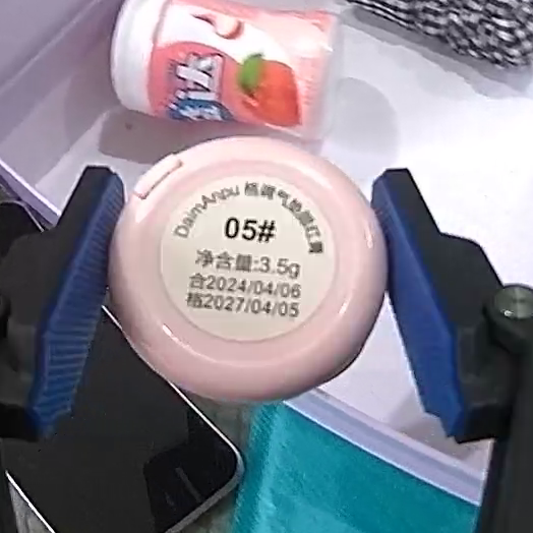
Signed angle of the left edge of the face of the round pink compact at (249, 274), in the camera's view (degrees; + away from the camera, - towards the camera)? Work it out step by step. Normal (right, down, forward): (0.06, -0.17, -0.98)
Result: -2
